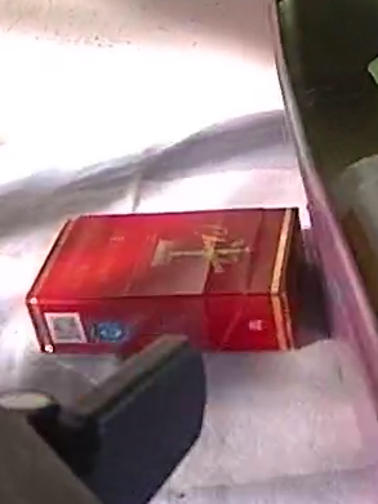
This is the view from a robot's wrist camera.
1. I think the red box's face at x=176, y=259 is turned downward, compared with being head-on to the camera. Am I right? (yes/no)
no
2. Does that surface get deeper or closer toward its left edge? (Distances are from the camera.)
deeper
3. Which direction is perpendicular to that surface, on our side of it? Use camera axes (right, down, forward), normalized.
x=-0.16, y=-0.83, z=-0.53
